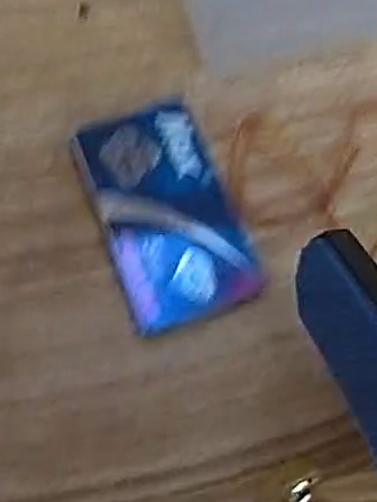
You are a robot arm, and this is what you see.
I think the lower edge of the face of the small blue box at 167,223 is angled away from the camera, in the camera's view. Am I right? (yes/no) No
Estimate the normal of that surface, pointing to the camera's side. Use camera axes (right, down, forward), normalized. [0.11, -0.30, -0.95]
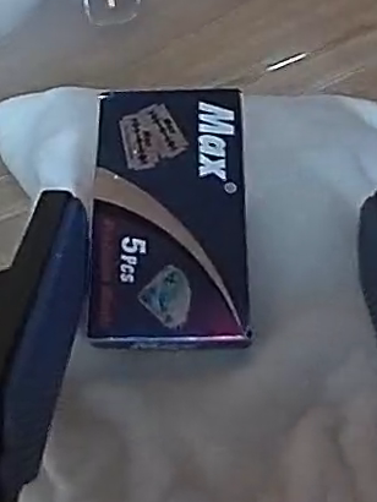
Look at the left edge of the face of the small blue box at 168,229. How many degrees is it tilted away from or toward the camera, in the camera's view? Away from the camera by 4 deg
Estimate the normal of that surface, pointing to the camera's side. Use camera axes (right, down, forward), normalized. [-0.04, -0.33, -0.94]
